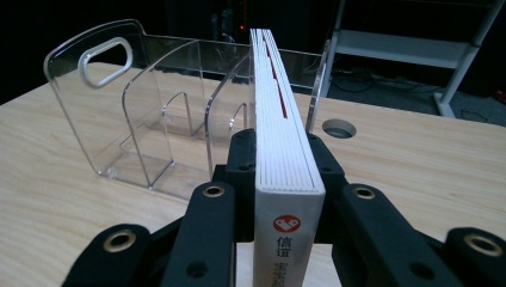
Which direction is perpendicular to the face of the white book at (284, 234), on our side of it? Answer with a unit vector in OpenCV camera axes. [-0.02, 0.50, -0.86]
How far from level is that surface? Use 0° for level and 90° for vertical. 81 degrees
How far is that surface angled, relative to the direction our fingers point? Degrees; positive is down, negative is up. 12
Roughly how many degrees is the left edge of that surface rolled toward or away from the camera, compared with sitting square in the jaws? 1 degree away from the camera
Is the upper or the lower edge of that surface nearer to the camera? the upper edge
